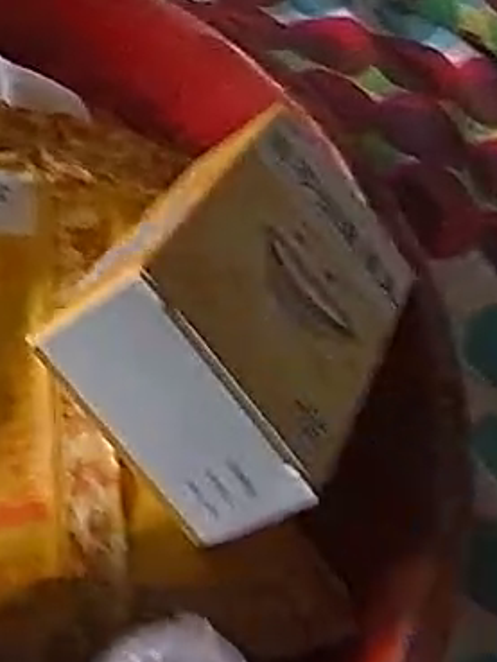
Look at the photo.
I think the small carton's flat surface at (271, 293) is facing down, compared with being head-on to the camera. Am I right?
no
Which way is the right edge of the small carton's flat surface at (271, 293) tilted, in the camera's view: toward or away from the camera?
away from the camera
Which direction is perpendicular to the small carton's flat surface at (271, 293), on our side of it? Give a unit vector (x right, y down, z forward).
(0.72, -0.43, -0.54)
